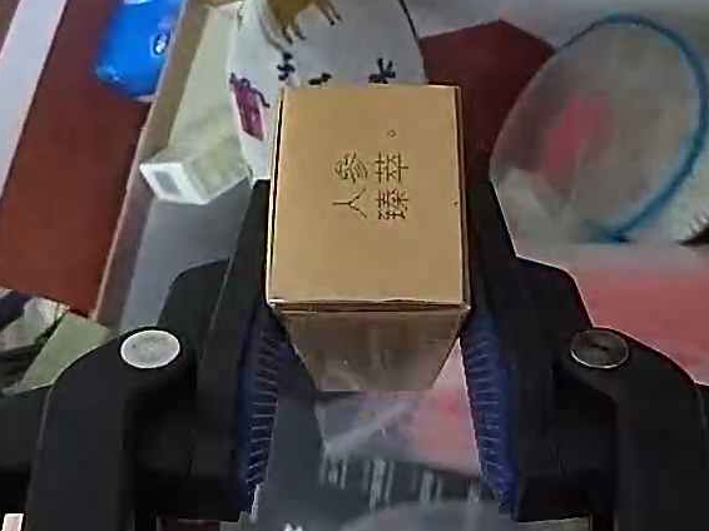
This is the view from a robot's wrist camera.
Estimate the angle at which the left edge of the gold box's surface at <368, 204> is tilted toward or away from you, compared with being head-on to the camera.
Away from me by 3 degrees

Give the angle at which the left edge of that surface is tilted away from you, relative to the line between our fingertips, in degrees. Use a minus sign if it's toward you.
3

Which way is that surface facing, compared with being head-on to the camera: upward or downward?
Upward

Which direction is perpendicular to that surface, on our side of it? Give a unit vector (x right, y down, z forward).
(-0.07, -0.23, -0.97)

